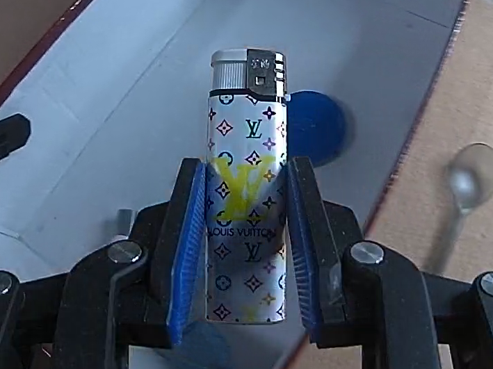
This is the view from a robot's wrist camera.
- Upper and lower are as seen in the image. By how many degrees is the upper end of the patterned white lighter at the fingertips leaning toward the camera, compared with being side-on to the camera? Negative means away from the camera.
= -1
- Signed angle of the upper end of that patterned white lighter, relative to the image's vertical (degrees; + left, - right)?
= 1
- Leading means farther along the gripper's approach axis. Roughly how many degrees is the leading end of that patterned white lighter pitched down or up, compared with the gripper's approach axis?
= 57° up
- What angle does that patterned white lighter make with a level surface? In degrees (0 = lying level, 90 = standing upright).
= 15°
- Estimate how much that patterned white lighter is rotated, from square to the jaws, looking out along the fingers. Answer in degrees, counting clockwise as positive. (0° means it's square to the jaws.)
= -1
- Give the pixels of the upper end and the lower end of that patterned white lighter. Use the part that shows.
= x=244, y=48 and x=248, y=323
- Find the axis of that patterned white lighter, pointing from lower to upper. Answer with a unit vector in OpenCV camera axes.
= (-0.01, -1.00, 0.03)
